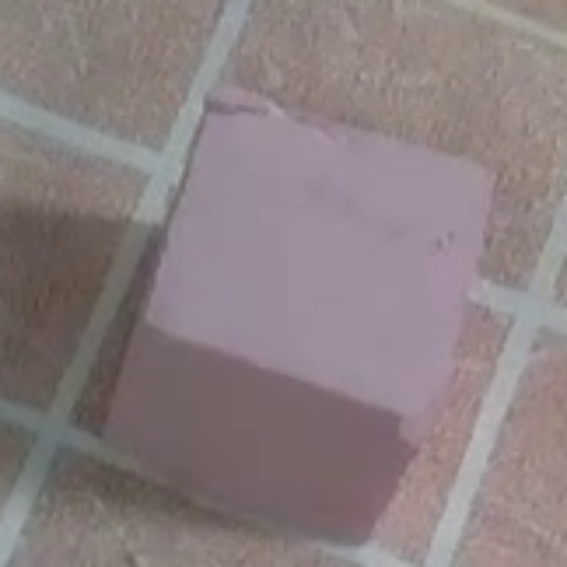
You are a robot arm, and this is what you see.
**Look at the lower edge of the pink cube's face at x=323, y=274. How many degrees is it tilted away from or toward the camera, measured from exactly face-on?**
30 deg toward

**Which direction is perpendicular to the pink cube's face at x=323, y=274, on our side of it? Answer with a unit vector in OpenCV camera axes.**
(0.21, -0.49, -0.85)

